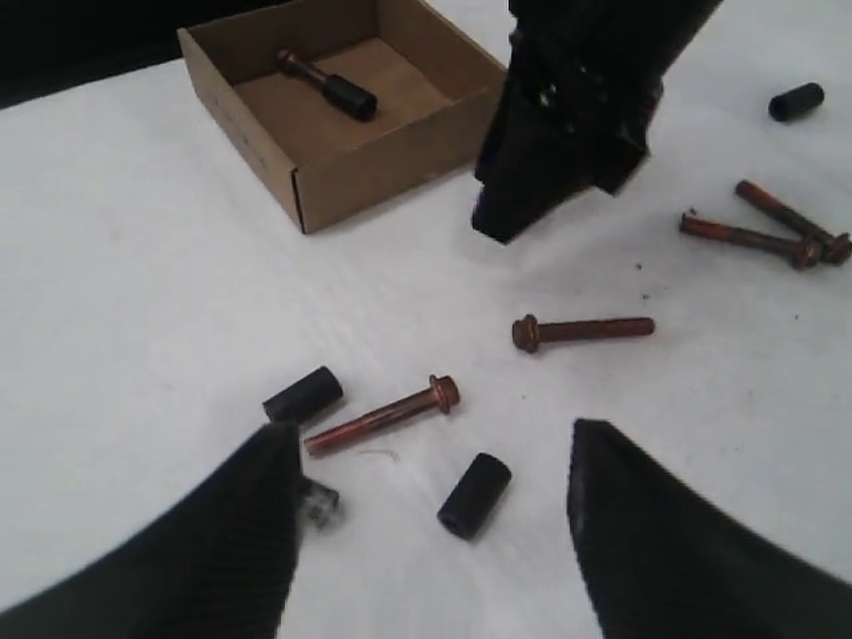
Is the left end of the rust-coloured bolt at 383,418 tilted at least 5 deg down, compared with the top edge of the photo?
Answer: Yes.
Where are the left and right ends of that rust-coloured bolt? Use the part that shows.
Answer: 306,450 and 457,387
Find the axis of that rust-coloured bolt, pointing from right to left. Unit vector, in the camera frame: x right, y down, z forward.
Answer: x=-0.92, y=0.36, z=-0.19
